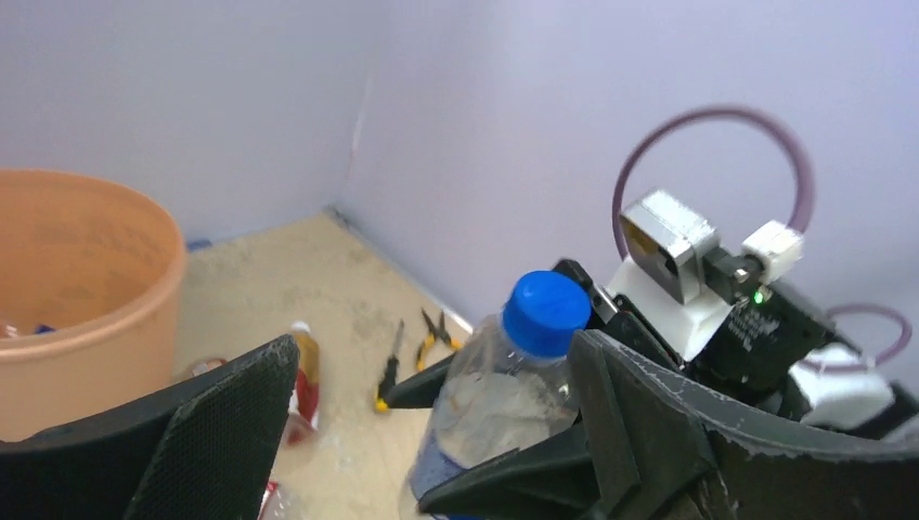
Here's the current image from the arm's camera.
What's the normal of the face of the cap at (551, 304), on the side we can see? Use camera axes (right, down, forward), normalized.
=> x=0.10, y=-0.67, z=-0.74
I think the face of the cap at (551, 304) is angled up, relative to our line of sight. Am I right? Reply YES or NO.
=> YES
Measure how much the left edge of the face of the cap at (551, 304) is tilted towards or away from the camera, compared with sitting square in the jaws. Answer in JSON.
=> {"direction": "towards", "degrees": 6}
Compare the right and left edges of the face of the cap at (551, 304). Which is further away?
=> The right edge
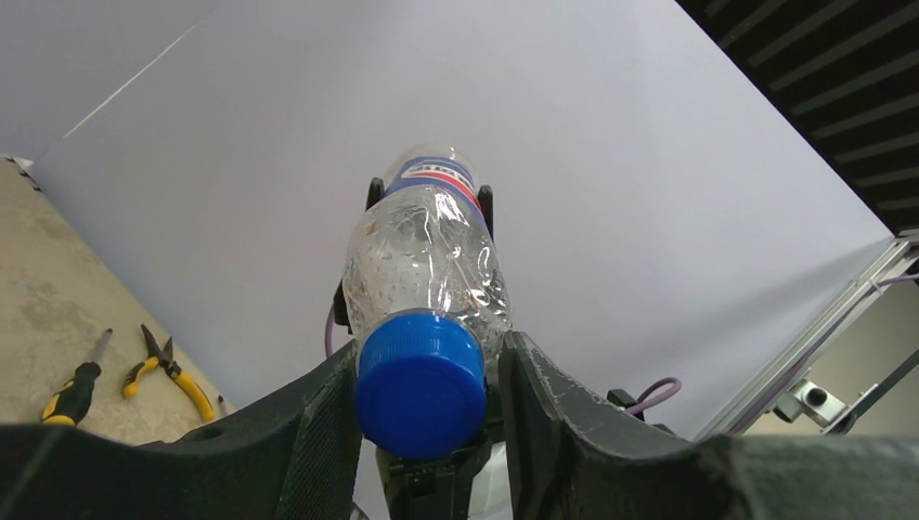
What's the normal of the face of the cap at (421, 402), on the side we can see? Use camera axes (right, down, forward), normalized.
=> x=0.05, y=0.19, z=-0.98
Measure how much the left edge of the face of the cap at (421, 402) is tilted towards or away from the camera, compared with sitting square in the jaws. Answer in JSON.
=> {"direction": "towards", "degrees": 3}
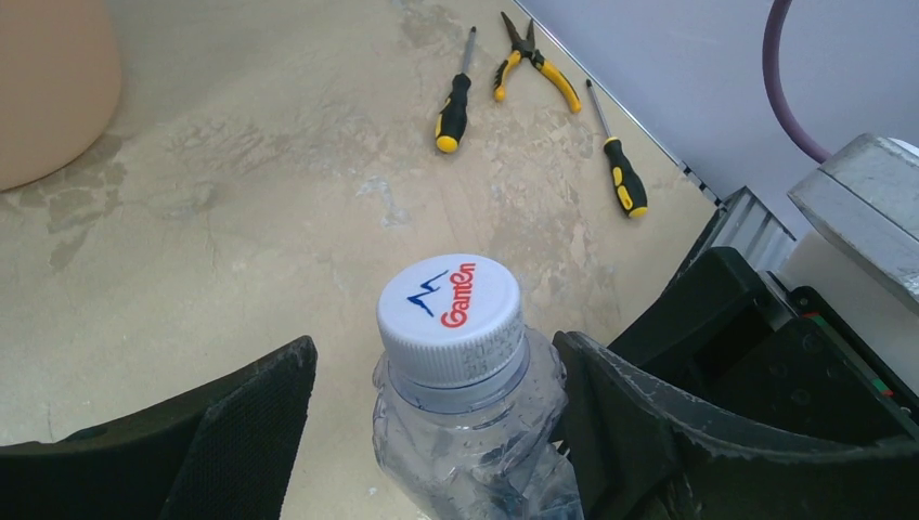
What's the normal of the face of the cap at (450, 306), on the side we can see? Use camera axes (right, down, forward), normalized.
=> x=-0.13, y=-0.77, z=-0.62
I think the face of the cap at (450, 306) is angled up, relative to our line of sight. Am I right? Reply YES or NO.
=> YES
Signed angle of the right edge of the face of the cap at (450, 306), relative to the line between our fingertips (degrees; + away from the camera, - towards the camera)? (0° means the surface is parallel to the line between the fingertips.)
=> -8
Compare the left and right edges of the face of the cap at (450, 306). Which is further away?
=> The left edge
